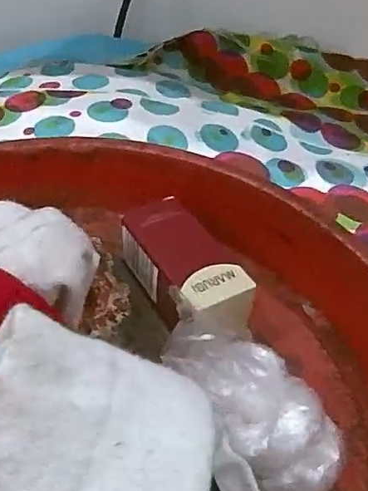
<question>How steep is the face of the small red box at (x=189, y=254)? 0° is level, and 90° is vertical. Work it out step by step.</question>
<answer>Normal (right, down, forward): [0.03, -0.73, -0.68]
Up: [0.06, -0.73, -0.68]
Result: 1 degree</answer>
